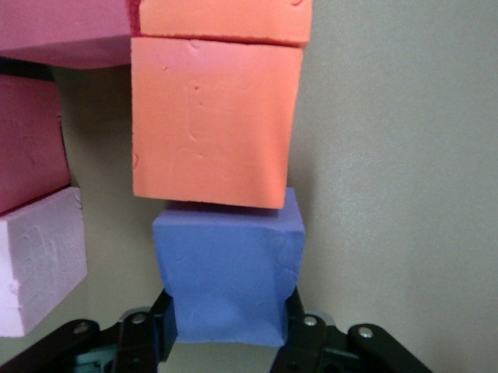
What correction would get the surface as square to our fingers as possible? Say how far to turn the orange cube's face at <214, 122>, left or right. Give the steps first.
Normal (right, down, forward): x=-0.05, y=0.24, z=-0.97
Fingers: x=0.01, y=-0.08, z=1.00
Result: turn it 2 degrees right

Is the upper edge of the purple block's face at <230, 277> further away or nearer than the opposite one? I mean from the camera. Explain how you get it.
Normal (right, down, forward): x=-0.04, y=0.31, z=-0.95
Result: nearer

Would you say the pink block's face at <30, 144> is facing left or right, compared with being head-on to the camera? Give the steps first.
Normal (right, down, forward): x=1.00, y=0.01, z=0.01
Result: right

